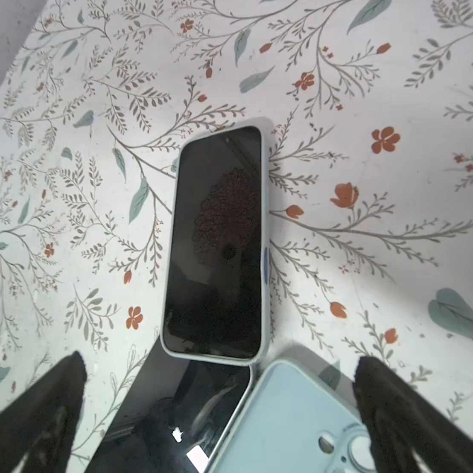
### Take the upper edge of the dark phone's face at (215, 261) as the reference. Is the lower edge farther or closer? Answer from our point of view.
closer

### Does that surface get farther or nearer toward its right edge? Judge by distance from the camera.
nearer

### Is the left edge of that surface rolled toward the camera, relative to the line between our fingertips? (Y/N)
N

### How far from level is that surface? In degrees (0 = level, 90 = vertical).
3 deg

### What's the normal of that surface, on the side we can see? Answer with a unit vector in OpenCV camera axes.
[-0.41, -0.21, -0.89]

